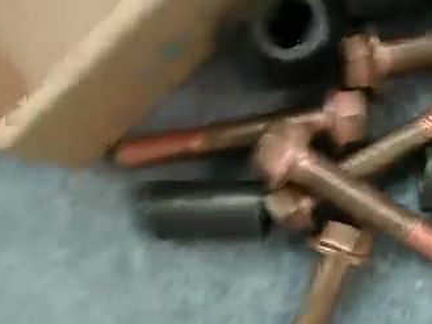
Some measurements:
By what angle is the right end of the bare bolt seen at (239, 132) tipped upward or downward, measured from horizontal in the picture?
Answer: upward by 11 deg
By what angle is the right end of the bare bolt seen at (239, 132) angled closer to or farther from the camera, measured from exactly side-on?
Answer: closer to the camera by 18 deg
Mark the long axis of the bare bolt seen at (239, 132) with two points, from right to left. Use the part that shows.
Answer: (367, 107) and (113, 156)
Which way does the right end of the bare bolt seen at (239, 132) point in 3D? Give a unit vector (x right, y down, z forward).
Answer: x=0.92, y=-0.17, z=-0.34
